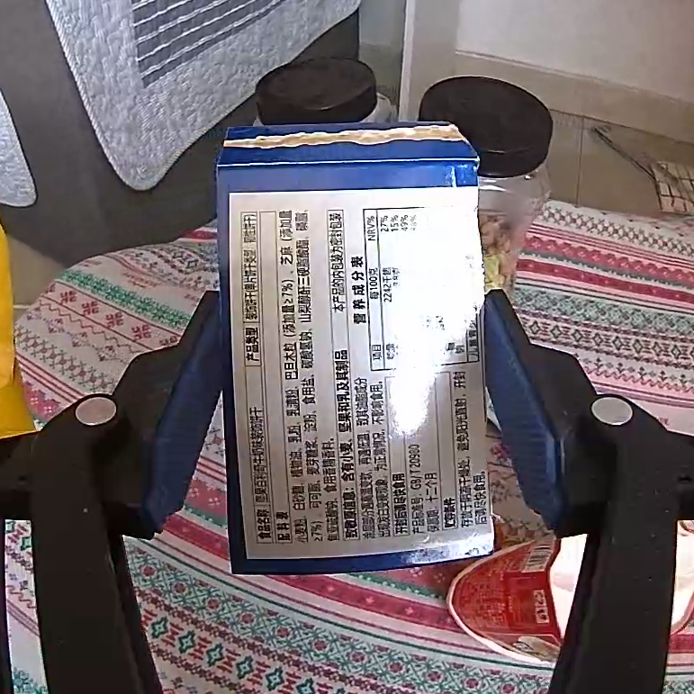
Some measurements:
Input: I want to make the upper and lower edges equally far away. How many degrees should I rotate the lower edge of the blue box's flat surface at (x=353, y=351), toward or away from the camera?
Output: turn it toward the camera by 3 degrees
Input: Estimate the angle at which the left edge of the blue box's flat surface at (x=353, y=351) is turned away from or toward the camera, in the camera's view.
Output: toward by 5 degrees
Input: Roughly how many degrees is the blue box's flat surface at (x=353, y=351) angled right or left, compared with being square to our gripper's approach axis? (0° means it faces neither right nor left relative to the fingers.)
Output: right by 7 degrees
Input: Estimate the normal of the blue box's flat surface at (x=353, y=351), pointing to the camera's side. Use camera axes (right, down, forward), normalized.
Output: x=0.08, y=0.05, z=-1.00
